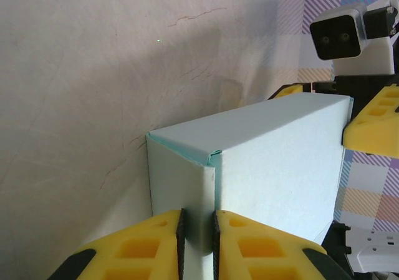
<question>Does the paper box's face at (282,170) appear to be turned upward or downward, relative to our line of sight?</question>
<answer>Downward.</answer>
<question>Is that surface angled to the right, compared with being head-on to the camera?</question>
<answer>Yep.</answer>
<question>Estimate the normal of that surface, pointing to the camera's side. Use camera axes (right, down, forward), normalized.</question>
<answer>x=0.69, y=0.22, z=-0.69</answer>
